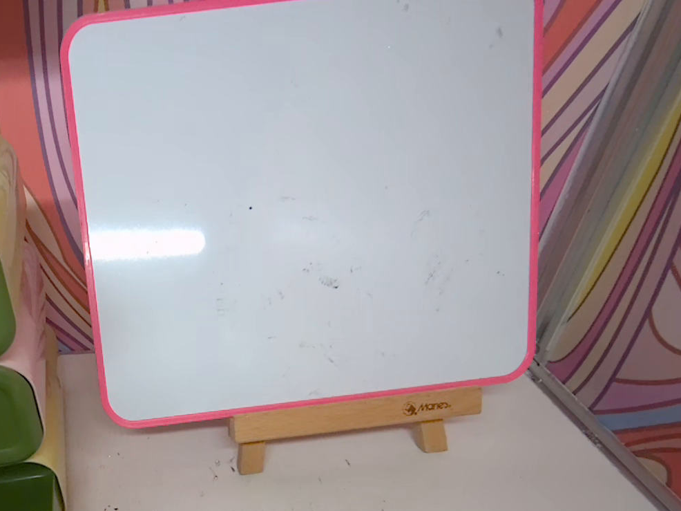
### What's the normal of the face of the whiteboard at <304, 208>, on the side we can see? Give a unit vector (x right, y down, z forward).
x=0.40, y=-0.13, z=-0.91

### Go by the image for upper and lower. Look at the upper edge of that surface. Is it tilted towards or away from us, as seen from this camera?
Away from us

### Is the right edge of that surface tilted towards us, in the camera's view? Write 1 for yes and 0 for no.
0

